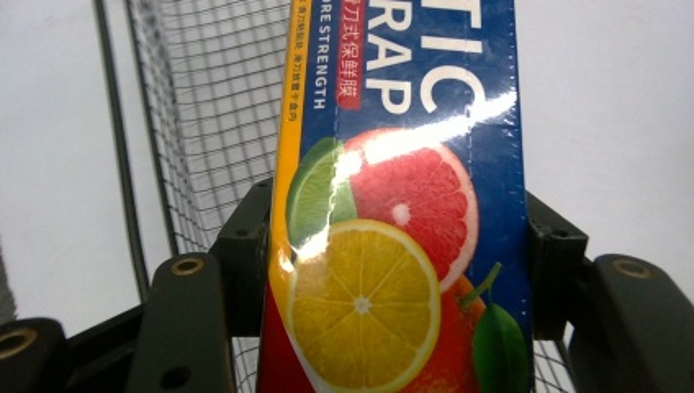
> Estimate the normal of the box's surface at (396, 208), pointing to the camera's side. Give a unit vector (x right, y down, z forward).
x=0.02, y=-0.22, z=-0.97
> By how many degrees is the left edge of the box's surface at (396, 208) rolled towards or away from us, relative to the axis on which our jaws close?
towards us by 1 deg
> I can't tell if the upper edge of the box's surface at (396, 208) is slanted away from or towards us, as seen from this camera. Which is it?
away from us
